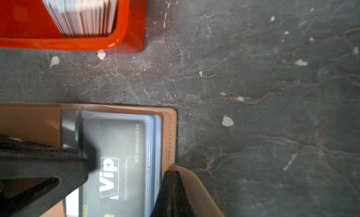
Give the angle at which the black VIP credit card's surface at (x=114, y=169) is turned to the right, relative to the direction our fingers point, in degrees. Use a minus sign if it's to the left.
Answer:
-11
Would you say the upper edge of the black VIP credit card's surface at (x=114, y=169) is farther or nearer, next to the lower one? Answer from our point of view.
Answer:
nearer
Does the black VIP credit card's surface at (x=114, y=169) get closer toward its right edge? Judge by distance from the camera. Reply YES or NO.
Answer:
YES
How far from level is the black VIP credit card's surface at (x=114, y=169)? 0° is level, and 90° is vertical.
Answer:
2°
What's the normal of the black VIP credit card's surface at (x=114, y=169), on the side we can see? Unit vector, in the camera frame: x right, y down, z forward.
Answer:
[-0.11, 0.07, -0.99]
